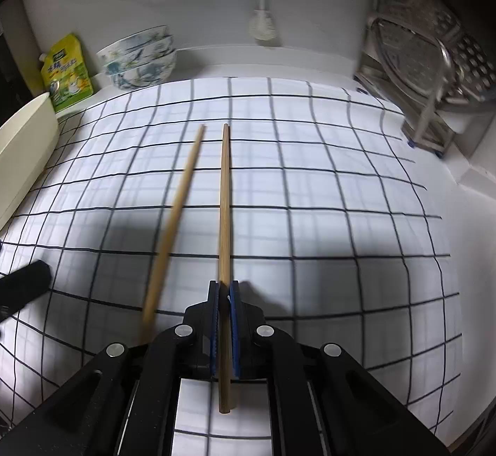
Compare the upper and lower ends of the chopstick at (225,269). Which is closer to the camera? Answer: Lower.
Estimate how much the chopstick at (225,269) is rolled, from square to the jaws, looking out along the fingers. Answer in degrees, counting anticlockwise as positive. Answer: -1
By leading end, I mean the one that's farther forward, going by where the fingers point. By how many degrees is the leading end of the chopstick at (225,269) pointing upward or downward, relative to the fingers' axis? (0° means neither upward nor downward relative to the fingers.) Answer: 48° up.
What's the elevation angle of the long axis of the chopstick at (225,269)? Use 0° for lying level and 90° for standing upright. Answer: 1°.
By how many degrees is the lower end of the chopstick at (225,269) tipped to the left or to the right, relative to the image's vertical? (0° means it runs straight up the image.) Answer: 0°.
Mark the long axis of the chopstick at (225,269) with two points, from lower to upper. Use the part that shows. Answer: (224,413) and (225,123)
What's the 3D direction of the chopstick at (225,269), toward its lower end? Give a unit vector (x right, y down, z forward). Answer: x=0.05, y=0.87, z=-0.49
